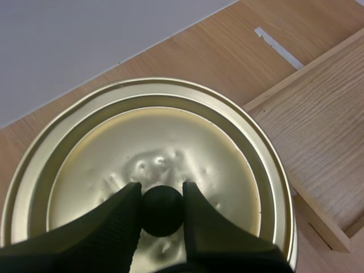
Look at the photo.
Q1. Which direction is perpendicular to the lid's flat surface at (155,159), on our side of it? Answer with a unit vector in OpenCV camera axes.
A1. (0.08, -0.19, -0.98)

